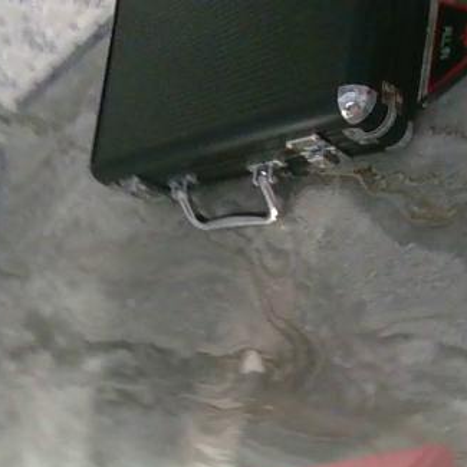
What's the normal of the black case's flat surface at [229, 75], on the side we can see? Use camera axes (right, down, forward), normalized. [-0.72, -0.25, -0.64]
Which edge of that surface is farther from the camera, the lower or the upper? Upper.
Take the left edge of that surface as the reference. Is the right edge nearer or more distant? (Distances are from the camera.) Nearer.
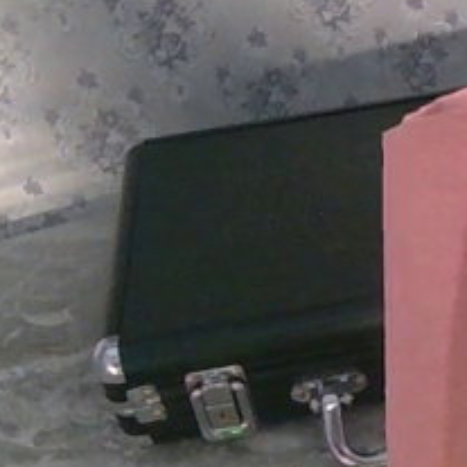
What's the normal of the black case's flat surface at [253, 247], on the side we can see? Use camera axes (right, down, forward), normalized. [-0.21, -0.80, -0.56]
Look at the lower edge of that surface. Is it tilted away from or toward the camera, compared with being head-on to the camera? Toward.
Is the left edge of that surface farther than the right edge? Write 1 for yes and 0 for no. 1
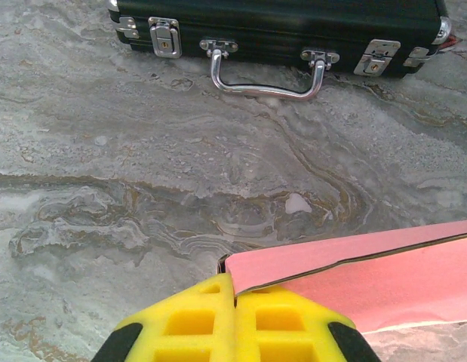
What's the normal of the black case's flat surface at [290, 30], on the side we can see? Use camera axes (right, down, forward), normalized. [-0.09, 0.87, -0.48]
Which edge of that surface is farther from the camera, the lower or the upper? Lower.
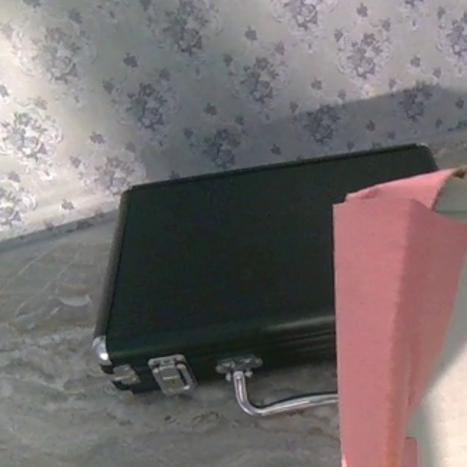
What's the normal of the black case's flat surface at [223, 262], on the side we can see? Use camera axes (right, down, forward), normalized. [-0.22, -0.74, -0.64]
